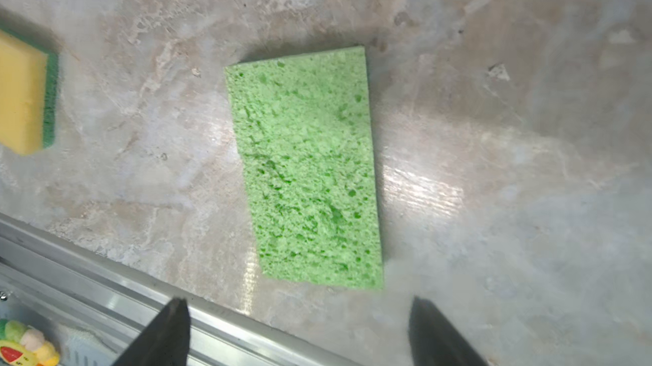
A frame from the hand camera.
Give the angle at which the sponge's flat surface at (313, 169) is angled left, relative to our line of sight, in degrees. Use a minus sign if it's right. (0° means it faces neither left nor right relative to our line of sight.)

18

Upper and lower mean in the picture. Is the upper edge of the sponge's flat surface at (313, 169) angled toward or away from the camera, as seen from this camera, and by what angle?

toward by 24 degrees

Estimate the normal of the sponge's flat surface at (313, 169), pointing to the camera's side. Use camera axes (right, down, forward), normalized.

(-0.26, 0.42, -0.87)

